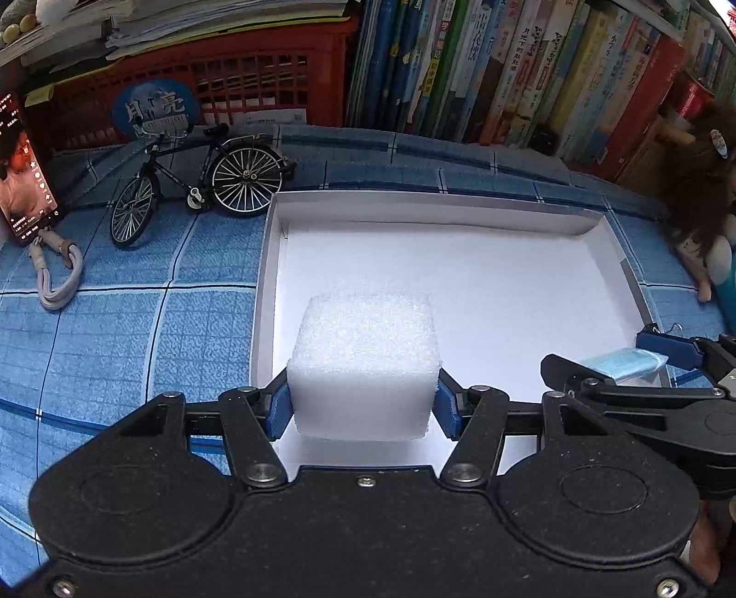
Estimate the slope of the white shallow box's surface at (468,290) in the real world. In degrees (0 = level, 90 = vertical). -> 1°
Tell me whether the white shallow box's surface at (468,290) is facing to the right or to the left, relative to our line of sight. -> Right
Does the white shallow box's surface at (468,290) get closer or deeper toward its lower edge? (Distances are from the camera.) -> Closer
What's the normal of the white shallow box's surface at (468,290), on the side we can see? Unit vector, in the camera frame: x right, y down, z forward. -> (0.10, -0.46, -0.88)
